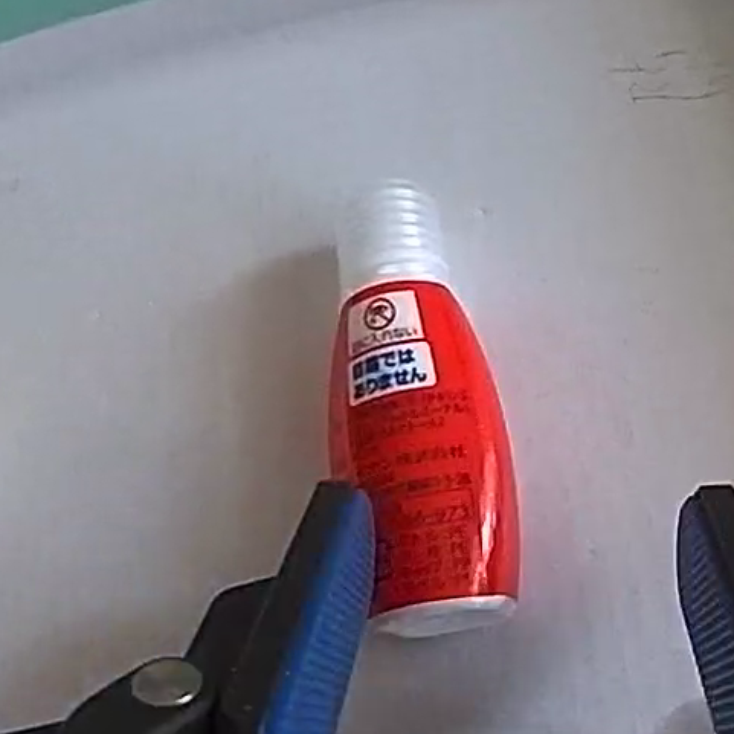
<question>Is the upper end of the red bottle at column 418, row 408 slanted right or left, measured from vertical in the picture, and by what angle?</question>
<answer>Left by 11 degrees.</answer>
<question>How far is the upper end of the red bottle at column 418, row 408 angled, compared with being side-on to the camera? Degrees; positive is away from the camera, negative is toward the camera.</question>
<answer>24</answer>
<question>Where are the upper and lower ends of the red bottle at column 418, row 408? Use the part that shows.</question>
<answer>column 376, row 185 and column 464, row 630</answer>
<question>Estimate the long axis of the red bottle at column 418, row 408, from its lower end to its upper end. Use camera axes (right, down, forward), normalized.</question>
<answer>(-0.15, -0.89, 0.44)</answer>
